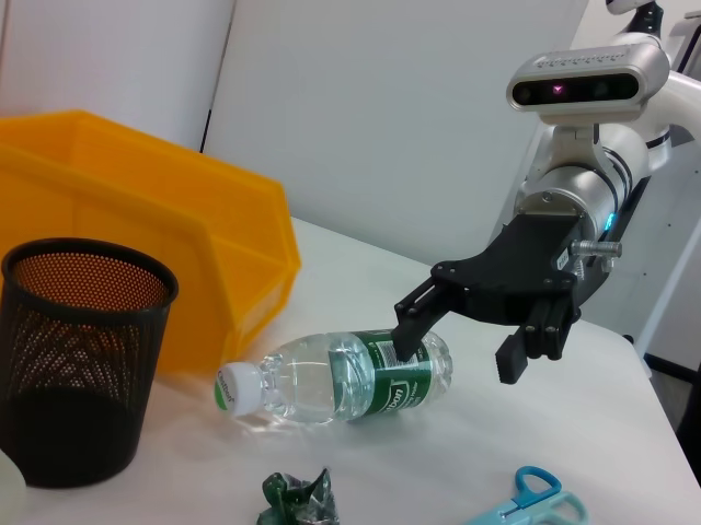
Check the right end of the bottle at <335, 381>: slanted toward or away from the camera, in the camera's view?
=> away from the camera
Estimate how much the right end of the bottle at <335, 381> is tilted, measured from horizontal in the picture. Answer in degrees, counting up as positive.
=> 4
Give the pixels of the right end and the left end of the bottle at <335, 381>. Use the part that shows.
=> <454, 373> and <214, 390>
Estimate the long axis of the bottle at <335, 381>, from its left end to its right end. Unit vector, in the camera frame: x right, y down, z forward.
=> (0.86, 0.03, 0.51)
